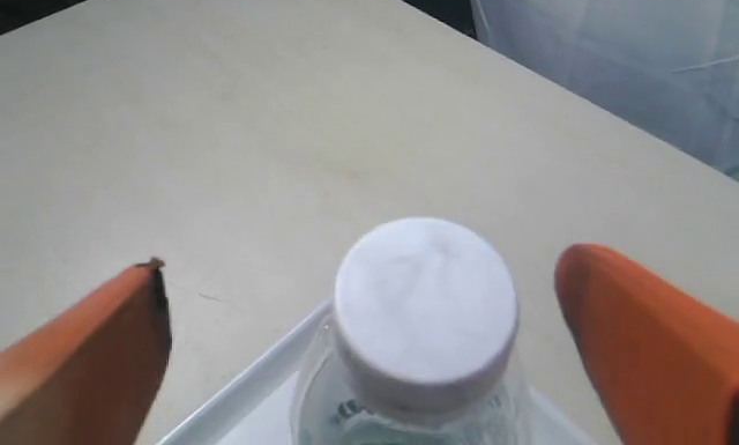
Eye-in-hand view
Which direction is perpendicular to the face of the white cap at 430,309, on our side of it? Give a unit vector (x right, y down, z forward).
(-0.11, -0.59, -0.80)
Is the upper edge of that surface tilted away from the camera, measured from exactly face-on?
Yes
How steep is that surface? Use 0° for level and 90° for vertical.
4°
